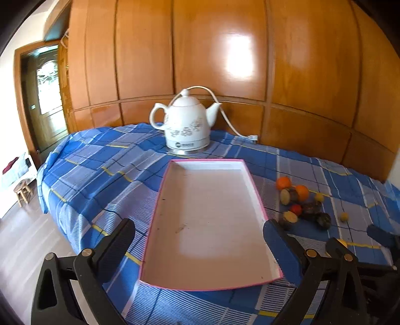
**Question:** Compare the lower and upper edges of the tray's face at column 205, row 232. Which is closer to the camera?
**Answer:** lower

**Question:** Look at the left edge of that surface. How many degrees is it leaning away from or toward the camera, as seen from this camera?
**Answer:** toward by 2°

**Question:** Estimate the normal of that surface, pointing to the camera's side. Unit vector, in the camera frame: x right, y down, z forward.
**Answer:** x=-0.01, y=-0.86, z=-0.52

